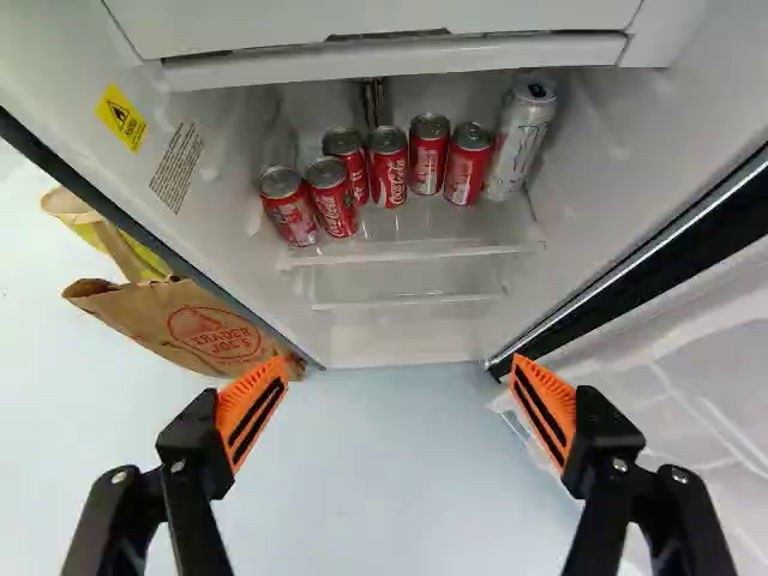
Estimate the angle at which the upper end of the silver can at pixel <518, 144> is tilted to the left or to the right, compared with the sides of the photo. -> right by 18°
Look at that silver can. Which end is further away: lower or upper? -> lower
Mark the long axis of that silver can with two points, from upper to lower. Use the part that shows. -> <540, 76> and <499, 201>
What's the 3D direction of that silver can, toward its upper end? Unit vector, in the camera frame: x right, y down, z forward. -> [-0.08, -0.53, -0.84]
